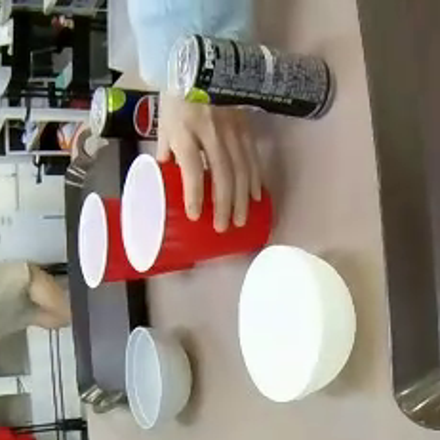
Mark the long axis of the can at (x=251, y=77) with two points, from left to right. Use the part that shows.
(x=169, y=63) and (x=332, y=95)
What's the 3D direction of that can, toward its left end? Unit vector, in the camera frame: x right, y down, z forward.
(-0.89, -0.07, -0.45)
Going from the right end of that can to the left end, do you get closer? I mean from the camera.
yes
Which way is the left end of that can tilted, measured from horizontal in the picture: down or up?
up
